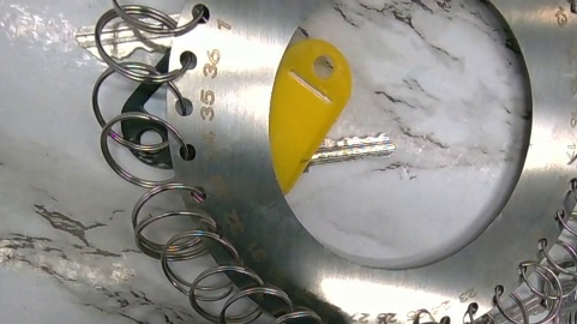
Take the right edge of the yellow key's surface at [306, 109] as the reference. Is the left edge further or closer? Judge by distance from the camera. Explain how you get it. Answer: Normal (right, down, forward): (0.21, 0.06, -0.98)
Result: Closer.
